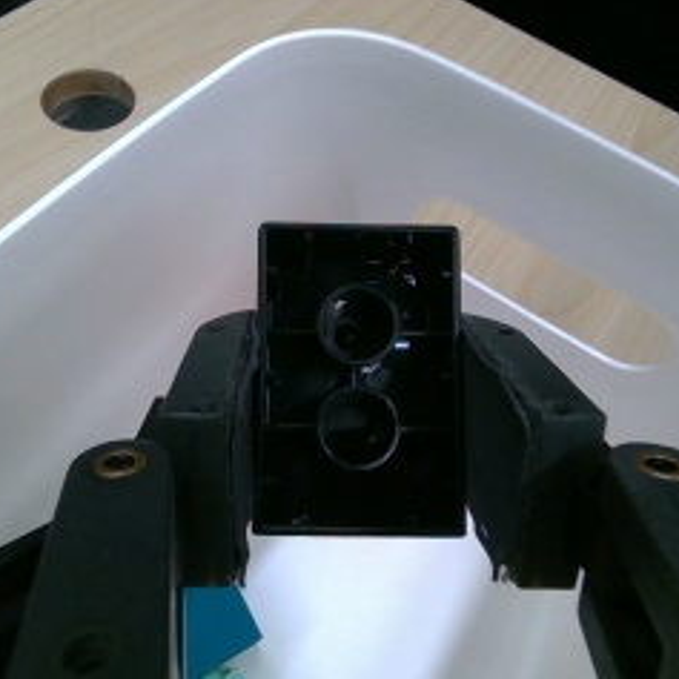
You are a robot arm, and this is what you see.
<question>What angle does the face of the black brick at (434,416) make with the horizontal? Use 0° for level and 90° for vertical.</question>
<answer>23 degrees.</answer>
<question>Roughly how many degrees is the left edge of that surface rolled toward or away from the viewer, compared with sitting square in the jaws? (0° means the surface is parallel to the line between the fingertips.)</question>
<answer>1 degree away.</answer>
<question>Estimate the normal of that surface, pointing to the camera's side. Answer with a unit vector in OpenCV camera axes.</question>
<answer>(0.04, -0.17, -0.99)</answer>
